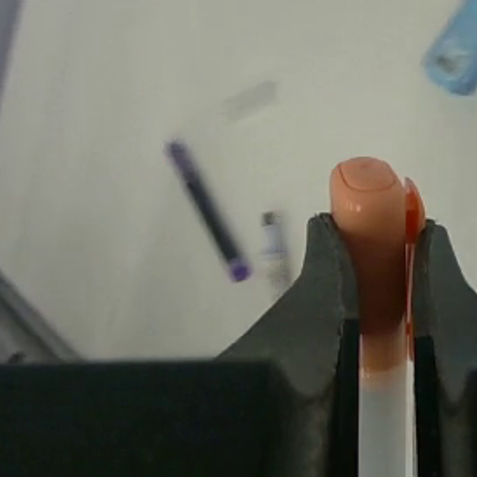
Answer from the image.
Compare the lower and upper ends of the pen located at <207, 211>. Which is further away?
upper
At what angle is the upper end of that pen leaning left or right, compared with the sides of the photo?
left by 28°
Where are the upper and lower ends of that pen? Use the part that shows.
<171, 141> and <244, 279>
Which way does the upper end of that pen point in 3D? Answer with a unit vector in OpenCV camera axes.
(-0.40, -0.74, 0.54)
